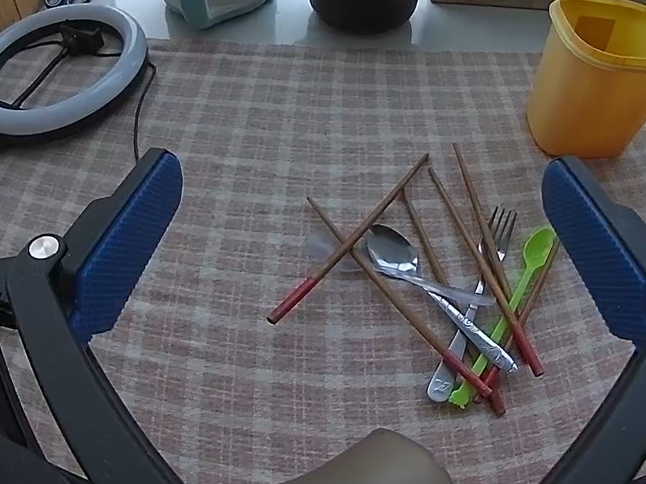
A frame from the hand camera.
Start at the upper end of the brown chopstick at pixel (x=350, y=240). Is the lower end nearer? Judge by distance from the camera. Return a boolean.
true
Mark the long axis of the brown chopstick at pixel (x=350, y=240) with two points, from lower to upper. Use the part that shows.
(x=269, y=322) and (x=427, y=154)
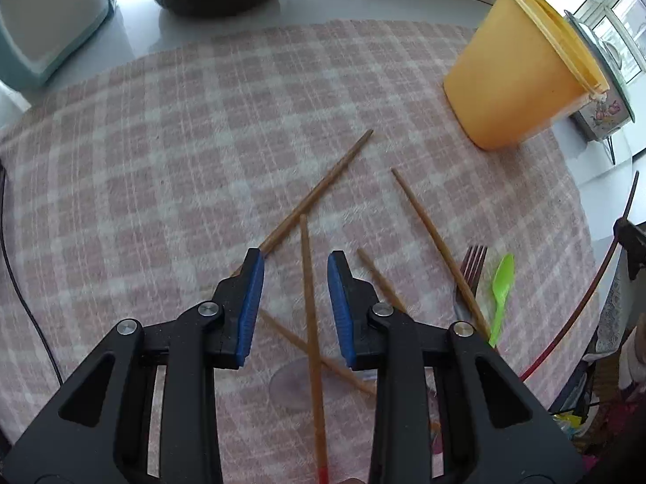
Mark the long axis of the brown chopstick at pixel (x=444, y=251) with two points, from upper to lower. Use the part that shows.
(x=392, y=168) and (x=487, y=338)
